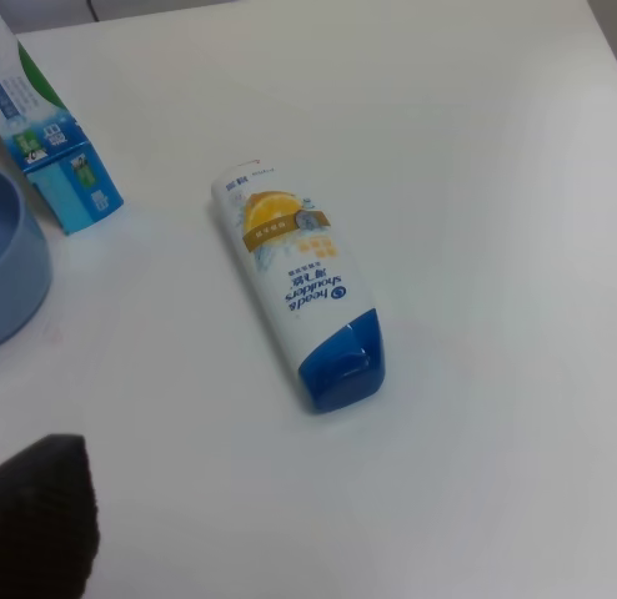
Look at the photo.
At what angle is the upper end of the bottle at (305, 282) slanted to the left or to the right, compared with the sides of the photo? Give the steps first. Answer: Ends: upper (248, 162); lower (360, 400)
Result: 25° to the left
